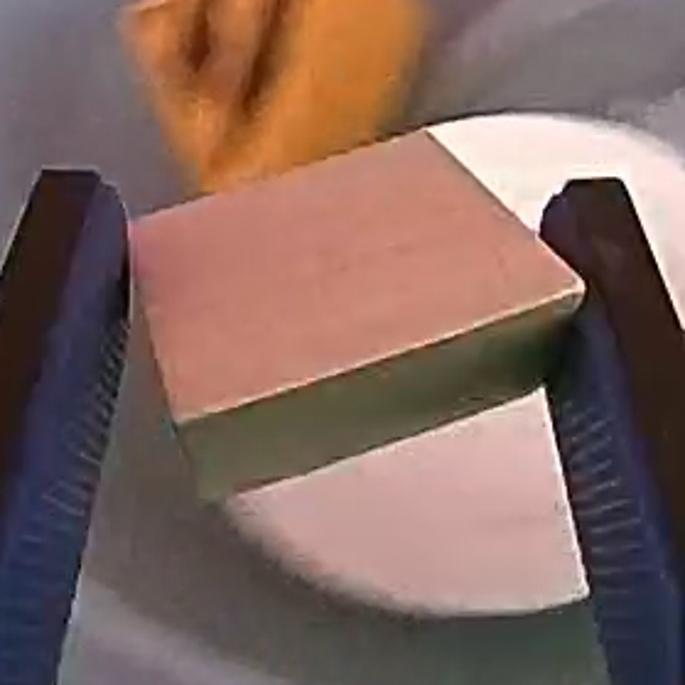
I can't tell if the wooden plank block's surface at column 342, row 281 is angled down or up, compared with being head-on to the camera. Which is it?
up

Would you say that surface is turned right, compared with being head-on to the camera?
no

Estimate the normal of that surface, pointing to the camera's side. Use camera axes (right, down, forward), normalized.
x=-0.21, y=-0.77, z=-0.61

